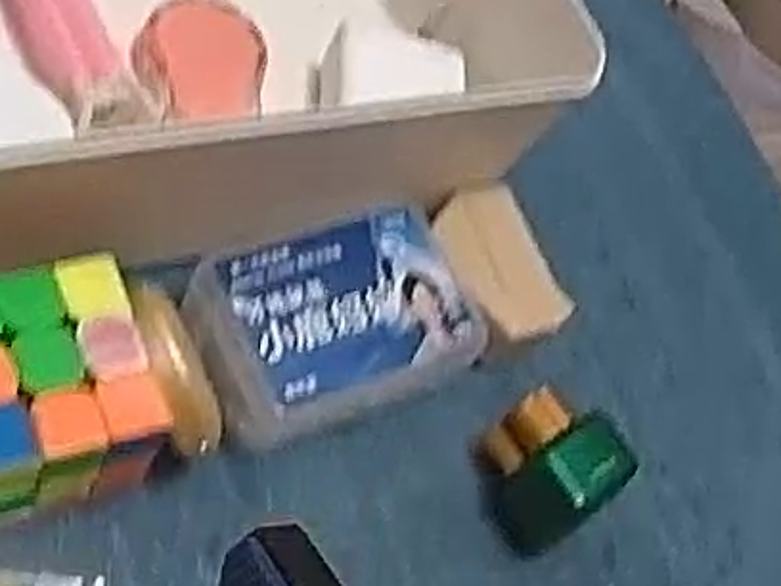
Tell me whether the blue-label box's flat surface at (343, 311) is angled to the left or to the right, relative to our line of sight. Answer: To the right
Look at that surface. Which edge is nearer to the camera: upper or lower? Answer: The lower edge
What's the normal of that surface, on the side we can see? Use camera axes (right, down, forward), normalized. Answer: (0.42, -0.47, -0.78)
